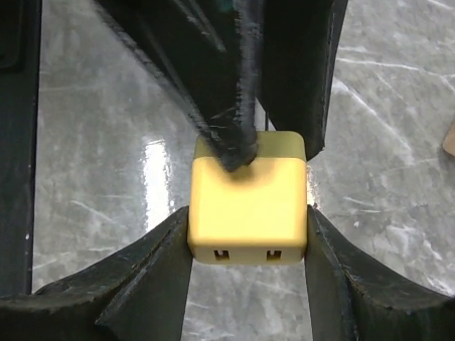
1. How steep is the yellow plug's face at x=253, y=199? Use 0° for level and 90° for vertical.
11 deg
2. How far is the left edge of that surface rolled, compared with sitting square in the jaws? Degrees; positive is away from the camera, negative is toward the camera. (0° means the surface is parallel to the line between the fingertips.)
0
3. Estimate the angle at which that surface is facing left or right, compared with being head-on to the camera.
2 deg left
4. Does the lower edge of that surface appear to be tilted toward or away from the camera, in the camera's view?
toward the camera
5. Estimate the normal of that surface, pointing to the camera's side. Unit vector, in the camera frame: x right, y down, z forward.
(-0.09, -0.46, -0.88)
